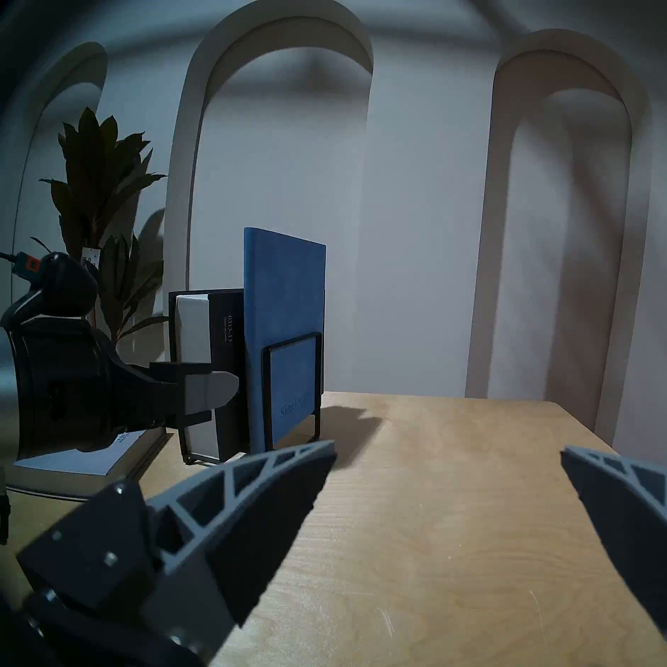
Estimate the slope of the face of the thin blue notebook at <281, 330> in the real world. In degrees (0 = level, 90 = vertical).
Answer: 90°.
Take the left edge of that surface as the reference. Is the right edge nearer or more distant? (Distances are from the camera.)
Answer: More distant.
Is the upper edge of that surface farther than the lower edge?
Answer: Nope.
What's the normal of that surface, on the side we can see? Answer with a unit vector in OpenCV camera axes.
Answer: (0.93, 0.08, -0.36)
